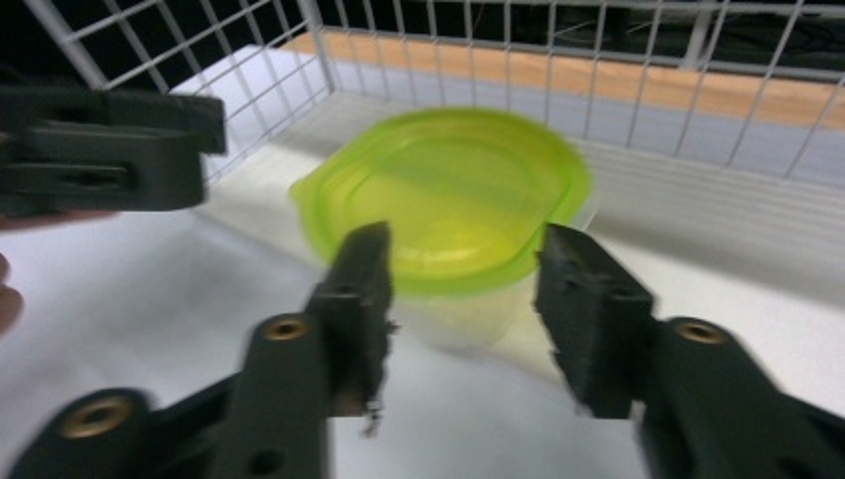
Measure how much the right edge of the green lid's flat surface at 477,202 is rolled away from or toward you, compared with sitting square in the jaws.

7 degrees toward

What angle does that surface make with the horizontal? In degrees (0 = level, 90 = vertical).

11 degrees

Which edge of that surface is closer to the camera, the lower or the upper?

lower

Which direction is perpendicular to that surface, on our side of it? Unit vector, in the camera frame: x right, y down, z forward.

[-0.10, -0.54, -0.84]

